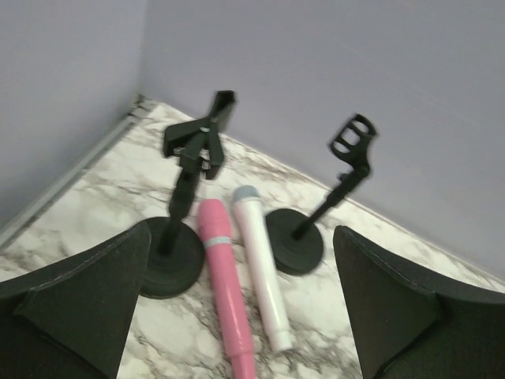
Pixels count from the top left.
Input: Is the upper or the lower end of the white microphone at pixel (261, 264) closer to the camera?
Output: the lower end
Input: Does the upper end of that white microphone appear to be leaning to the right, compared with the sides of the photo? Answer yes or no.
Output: no
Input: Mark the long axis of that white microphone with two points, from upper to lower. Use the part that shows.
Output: (242, 186) and (282, 351)
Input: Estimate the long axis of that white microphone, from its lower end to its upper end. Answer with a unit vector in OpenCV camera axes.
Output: [-0.21, -0.84, 0.50]
